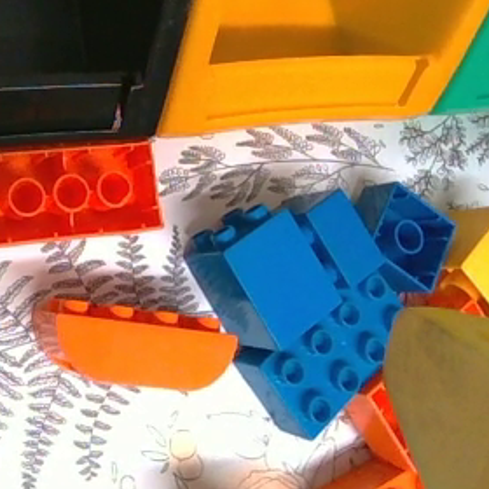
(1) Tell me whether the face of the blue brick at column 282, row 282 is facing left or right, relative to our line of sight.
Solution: right
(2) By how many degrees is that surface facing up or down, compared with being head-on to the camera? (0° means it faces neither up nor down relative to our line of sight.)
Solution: 1° up
